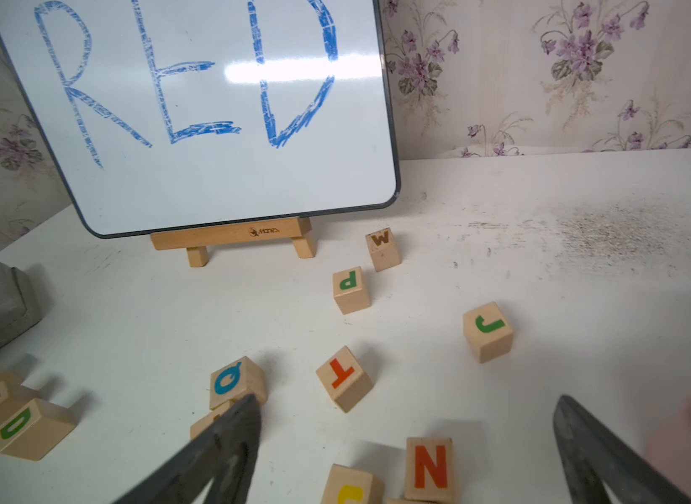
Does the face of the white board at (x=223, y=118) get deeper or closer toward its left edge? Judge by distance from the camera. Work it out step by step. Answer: Normal (right, down, forward): (-0.31, 0.37, -0.88)
Result: deeper
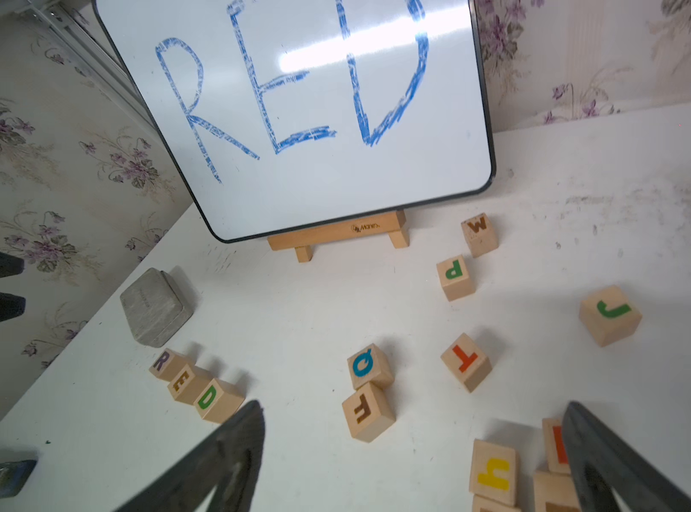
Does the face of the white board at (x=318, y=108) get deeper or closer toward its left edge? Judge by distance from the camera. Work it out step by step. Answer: Normal (right, down, forward): (-0.41, 0.48, -0.78)
Result: deeper
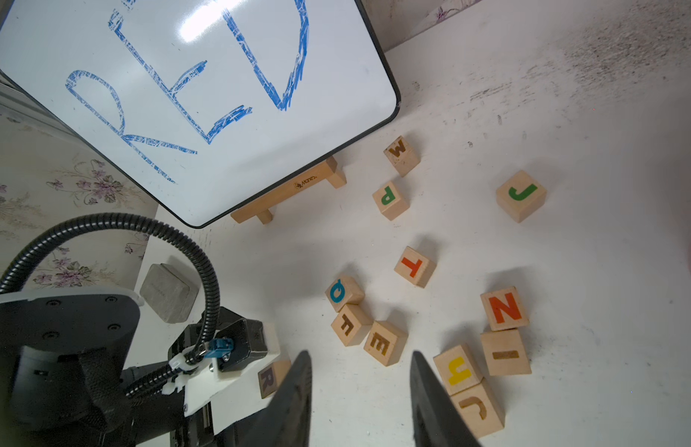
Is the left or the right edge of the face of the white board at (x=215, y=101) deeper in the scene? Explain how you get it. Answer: Normal (right, down, forward): (-0.10, 0.68, -0.73)
Result: the left edge
